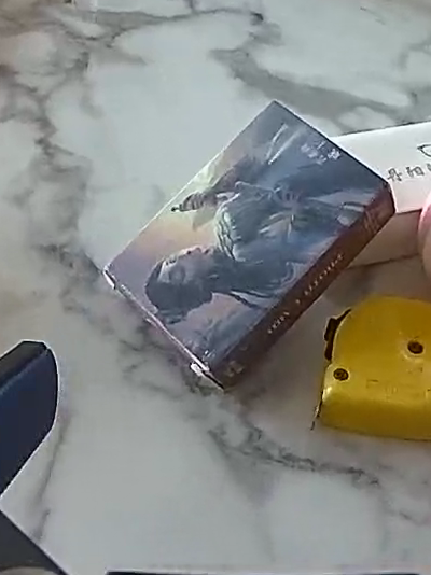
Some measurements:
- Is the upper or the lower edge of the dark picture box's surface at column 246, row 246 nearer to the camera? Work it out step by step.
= Normal (right, down, forward): [-0.28, -0.34, -0.90]
Result: The lower edge.
